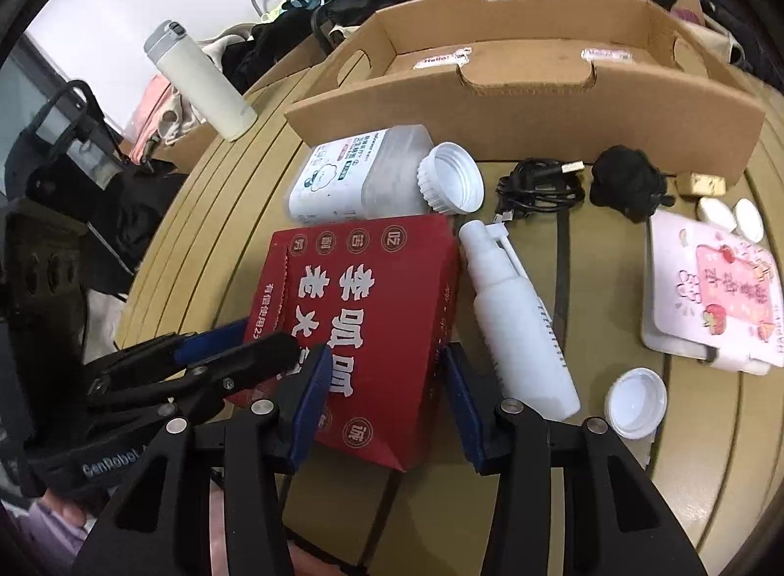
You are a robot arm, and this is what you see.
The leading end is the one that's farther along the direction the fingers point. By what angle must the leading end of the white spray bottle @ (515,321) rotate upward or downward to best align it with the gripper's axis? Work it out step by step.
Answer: Ends: upper (470,221); lower (551,425)
Axis, lower to upper (right, down, forward): [-0.20, -0.84, 0.51]
Fingers: [-0.02, -0.31, 0.95]
Result: turn it 40° down
